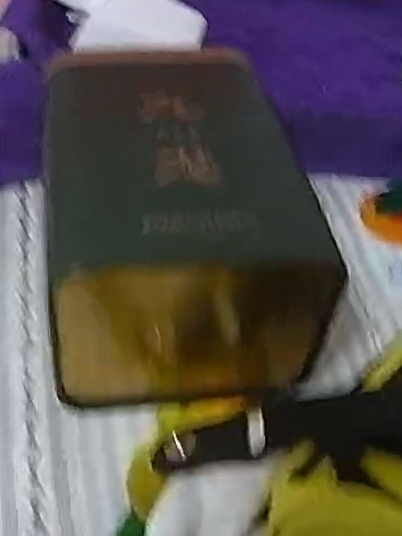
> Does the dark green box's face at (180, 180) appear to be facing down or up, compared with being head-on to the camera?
up
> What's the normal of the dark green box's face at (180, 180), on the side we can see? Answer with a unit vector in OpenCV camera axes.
[0.09, -0.70, -0.71]
